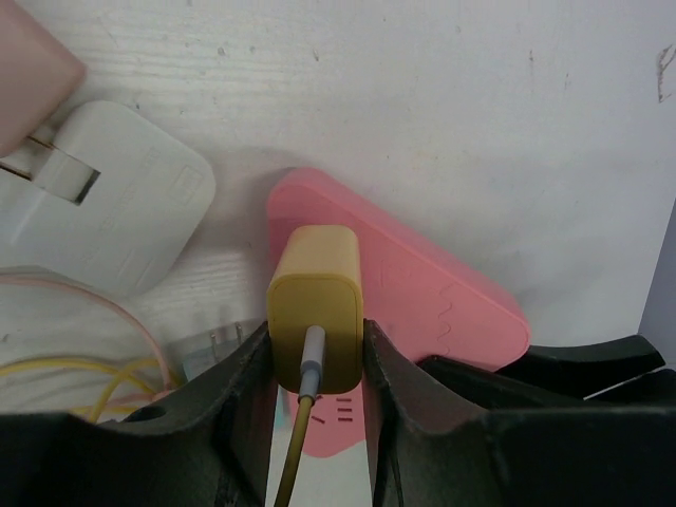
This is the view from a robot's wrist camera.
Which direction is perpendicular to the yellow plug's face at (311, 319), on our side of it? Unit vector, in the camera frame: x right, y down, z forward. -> [-0.06, 0.31, -0.95]
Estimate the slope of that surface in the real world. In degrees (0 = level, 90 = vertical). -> 33°.
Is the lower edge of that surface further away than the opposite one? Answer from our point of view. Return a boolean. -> True
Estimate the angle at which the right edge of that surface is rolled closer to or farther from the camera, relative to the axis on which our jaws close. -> Closer by 4°.
